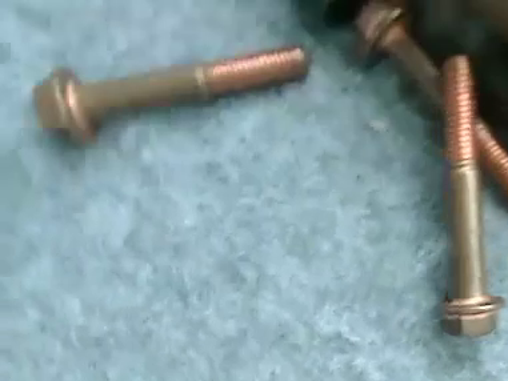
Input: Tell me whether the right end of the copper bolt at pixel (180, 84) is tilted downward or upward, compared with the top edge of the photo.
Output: Up.
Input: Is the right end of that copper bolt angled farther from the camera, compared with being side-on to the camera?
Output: No.
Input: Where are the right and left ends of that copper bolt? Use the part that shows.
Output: (309, 60) and (36, 113)
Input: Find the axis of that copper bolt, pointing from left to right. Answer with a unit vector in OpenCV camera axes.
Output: [0.96, -0.23, -0.17]
